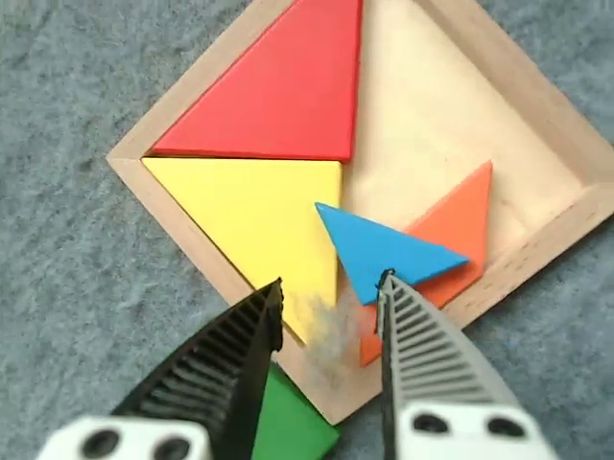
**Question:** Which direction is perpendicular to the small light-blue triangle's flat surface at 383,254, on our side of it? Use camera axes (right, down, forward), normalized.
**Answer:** x=-0.14, y=0.01, z=-0.99

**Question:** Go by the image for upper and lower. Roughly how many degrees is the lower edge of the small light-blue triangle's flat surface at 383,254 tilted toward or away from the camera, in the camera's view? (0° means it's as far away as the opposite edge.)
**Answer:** away by 4 degrees

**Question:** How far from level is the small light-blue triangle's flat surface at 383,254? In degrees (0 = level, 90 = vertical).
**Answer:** 4 degrees

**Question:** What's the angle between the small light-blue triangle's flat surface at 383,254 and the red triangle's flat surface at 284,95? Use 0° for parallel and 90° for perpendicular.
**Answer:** 3 degrees

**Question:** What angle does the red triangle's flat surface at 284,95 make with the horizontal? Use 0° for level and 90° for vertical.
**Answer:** 1 degree

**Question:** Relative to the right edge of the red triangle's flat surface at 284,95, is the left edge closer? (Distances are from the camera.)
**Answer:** no

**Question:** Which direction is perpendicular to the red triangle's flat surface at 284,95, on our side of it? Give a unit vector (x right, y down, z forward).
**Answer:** x=-0.16, y=0.05, z=-0.99

